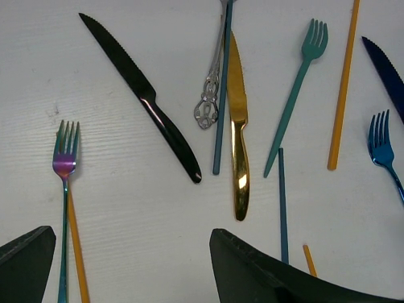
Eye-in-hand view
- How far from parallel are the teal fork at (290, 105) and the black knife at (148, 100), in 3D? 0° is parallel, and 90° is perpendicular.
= 55 degrees
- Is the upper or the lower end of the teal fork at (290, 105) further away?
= upper
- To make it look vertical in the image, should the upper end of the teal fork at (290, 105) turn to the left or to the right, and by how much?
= turn it 21 degrees left
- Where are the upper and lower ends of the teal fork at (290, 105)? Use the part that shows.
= (322, 21) and (263, 177)
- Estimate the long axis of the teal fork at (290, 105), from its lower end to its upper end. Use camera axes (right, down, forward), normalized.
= x=0.34, y=-0.92, z=0.17
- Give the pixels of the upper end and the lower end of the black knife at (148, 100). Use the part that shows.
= (85, 9) and (203, 179)
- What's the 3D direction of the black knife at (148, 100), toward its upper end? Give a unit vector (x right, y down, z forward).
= x=-0.57, y=-0.82, z=0.04
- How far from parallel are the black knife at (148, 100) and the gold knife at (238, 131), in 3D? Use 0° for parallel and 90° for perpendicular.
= 32 degrees
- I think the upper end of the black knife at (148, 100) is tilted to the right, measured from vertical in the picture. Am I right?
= no
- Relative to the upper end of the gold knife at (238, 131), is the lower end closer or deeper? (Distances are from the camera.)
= closer
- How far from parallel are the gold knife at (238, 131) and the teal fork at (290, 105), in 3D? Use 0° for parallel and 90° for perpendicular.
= 23 degrees
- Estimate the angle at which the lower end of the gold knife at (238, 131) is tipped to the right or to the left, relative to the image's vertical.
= 3 degrees right
